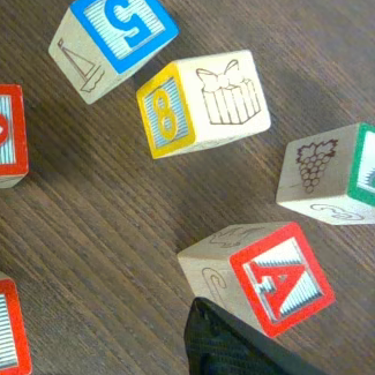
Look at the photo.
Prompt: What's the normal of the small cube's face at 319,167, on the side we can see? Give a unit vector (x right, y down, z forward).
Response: (-0.80, -0.33, -0.50)

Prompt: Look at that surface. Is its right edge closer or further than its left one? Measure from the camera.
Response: Closer

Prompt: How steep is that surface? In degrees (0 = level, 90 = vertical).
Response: 88 deg

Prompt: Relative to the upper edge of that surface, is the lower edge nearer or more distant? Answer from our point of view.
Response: Nearer

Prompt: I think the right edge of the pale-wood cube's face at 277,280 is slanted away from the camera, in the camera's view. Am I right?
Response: Yep

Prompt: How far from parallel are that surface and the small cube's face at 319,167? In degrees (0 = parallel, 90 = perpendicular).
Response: 87 deg

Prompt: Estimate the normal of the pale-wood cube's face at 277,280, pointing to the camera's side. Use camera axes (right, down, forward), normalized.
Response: (0.53, -0.14, -0.84)

